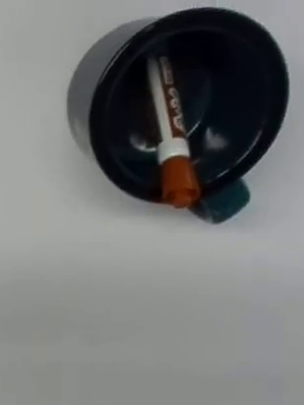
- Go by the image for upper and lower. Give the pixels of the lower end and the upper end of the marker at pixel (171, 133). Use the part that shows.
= (181, 209) and (159, 54)
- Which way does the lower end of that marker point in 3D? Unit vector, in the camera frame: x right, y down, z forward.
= x=0.14, y=0.86, z=-0.49
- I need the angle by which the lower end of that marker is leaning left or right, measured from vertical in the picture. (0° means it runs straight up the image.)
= 8° right
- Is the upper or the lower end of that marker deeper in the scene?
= the upper end
